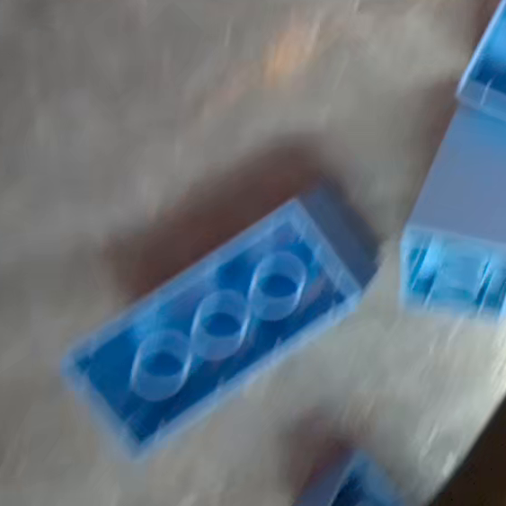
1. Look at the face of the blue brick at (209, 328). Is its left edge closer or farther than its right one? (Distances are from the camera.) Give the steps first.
Normal (right, down, forward): (-0.38, 0.39, -0.84)
Result: farther
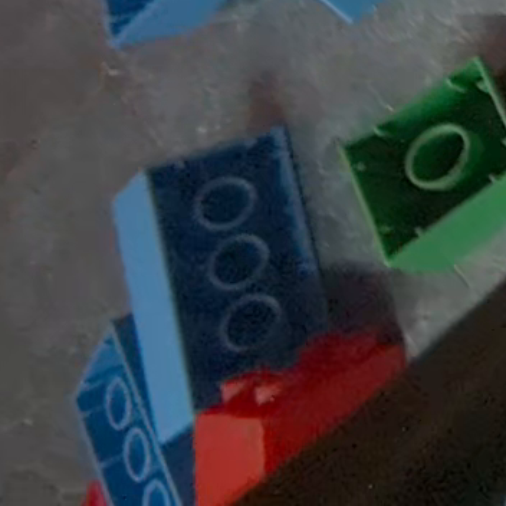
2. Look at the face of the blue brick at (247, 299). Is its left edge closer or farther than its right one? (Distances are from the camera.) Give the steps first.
Normal (right, down, forward): (0.34, -0.31, -0.89)
Result: closer
